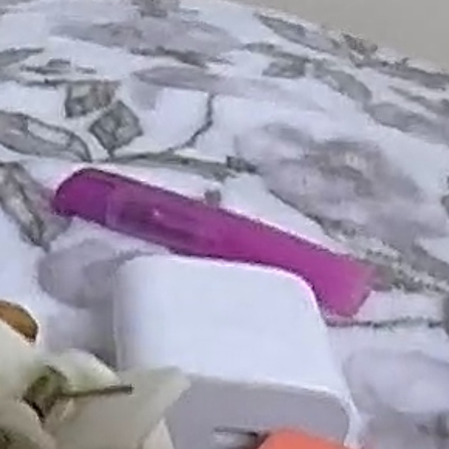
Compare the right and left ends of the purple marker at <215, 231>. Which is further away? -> the left end
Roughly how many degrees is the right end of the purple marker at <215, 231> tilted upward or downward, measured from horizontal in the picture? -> downward by 18 degrees
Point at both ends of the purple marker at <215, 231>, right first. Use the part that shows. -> <370, 289> and <55, 187>
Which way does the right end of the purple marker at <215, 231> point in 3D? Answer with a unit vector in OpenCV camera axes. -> [0.92, 0.28, -0.28]
